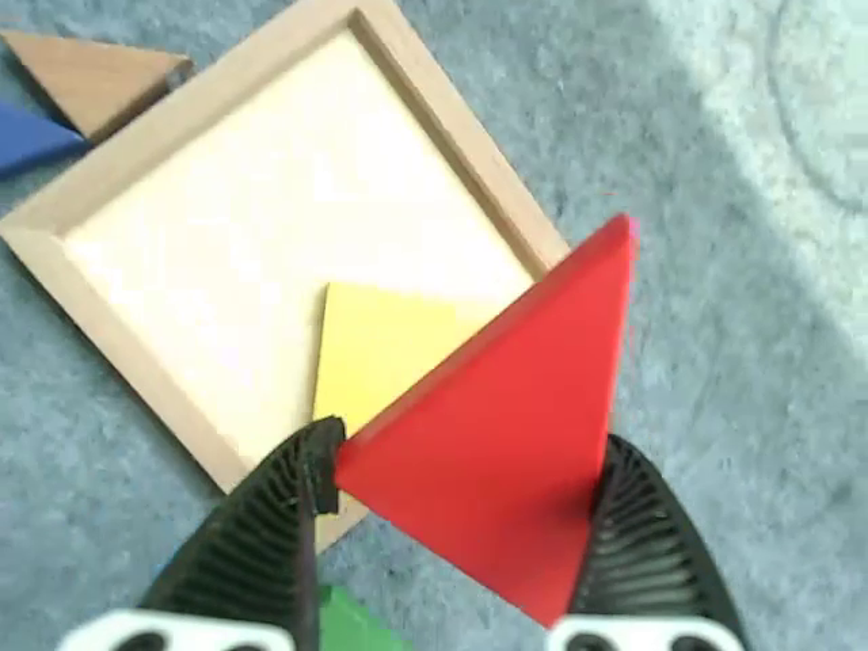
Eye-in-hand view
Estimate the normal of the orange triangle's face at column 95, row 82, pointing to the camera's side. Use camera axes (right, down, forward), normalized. (0.14, 0.07, -0.99)
